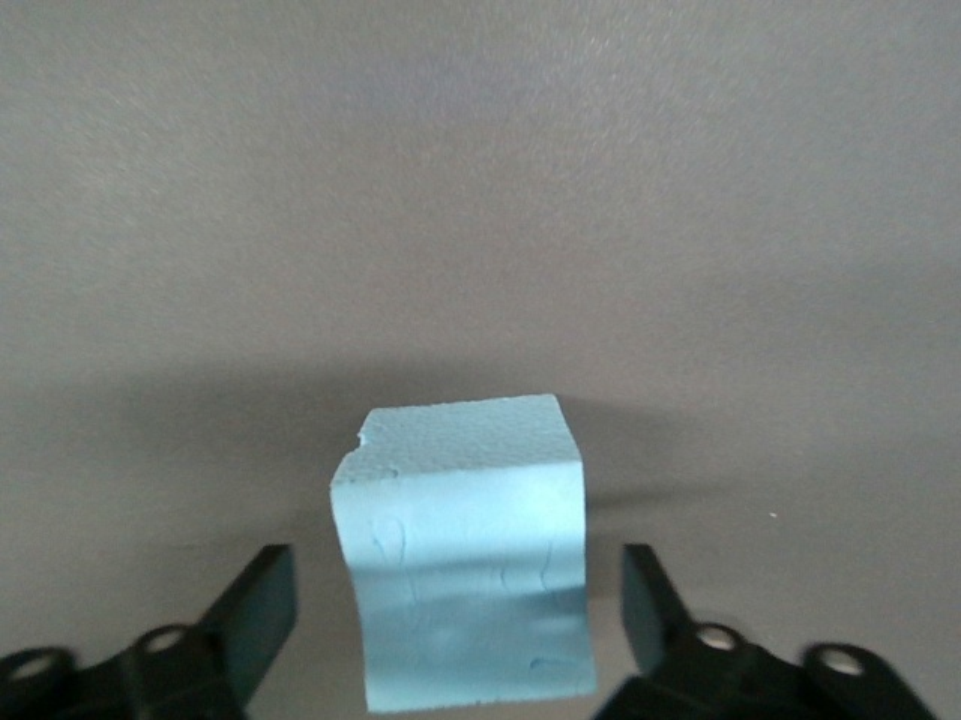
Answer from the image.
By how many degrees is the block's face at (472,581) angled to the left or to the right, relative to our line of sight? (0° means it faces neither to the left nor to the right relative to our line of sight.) 0 degrees
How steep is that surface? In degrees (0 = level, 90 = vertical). 2 degrees
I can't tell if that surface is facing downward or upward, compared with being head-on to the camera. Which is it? down
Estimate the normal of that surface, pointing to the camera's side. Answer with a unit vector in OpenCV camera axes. [0.02, 0.19, -0.98]
